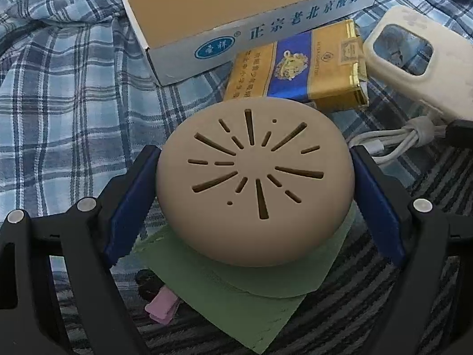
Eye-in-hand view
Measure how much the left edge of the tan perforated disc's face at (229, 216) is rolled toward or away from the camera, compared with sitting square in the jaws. 0 deg
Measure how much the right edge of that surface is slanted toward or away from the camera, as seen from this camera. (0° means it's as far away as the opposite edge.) 4 deg toward
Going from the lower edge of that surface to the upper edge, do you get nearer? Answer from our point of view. No
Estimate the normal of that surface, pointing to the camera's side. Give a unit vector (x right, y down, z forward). (-0.04, -0.55, -0.84)
